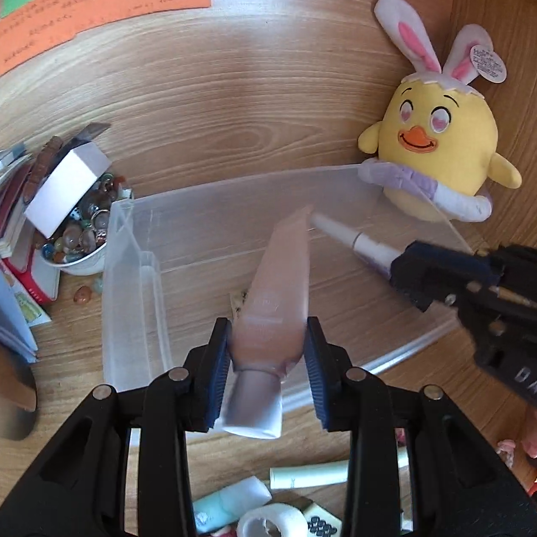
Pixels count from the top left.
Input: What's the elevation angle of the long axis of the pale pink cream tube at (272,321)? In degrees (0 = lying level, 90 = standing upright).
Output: 11 deg.
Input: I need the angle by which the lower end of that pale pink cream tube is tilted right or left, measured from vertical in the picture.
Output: Left by 14 deg.
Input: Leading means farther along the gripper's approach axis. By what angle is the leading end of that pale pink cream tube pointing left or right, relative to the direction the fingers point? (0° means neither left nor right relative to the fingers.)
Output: Right by 14 deg.
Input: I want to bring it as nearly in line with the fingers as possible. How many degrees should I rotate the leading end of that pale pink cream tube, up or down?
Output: Turn it down by 27 deg.
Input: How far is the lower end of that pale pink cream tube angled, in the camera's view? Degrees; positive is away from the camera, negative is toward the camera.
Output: -43
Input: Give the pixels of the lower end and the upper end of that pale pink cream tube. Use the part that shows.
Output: (243,435) and (299,205)
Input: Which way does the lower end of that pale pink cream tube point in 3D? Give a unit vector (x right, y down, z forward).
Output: [-0.20, 0.68, -0.71]
